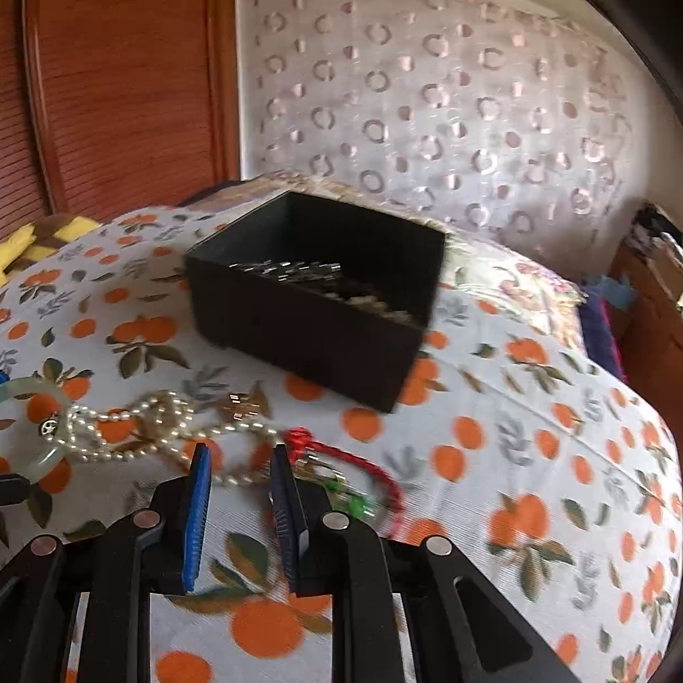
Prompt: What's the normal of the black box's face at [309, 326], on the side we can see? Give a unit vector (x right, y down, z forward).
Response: x=-0.35, y=0.58, z=-0.73

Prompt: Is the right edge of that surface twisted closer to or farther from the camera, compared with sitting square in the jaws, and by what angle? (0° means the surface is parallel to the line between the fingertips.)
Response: 33° closer

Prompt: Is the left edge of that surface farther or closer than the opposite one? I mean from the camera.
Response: Farther

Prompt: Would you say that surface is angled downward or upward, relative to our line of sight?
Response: Down

